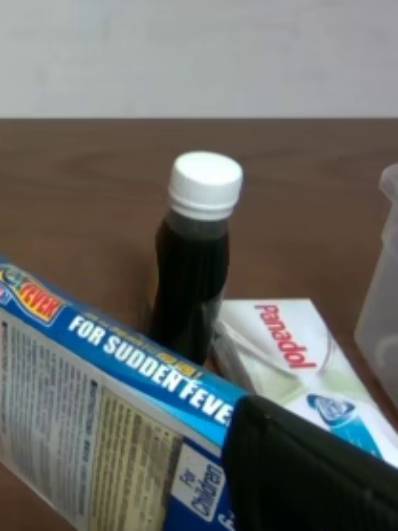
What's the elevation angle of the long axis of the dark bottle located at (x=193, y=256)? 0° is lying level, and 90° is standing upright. 85°.
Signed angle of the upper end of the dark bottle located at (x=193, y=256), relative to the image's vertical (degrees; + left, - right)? -9
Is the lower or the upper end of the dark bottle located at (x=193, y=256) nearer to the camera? The upper end.
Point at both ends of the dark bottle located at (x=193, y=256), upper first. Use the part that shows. (x=210, y=154) and (x=176, y=358)
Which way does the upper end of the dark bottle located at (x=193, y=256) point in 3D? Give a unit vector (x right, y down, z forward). (0.15, -0.85, -0.50)
